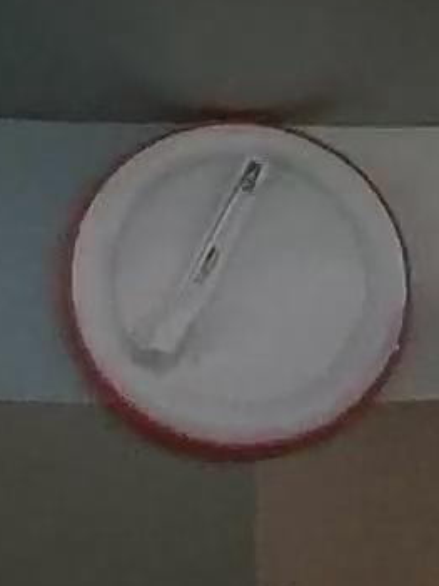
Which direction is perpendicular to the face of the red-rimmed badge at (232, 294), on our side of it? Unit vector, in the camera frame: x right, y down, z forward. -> (0.11, -0.32, -0.94)
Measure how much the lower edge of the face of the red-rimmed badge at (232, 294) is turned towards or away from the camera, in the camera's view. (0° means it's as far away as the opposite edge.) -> 19° towards
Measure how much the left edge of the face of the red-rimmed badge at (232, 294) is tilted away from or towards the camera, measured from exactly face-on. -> 7° towards
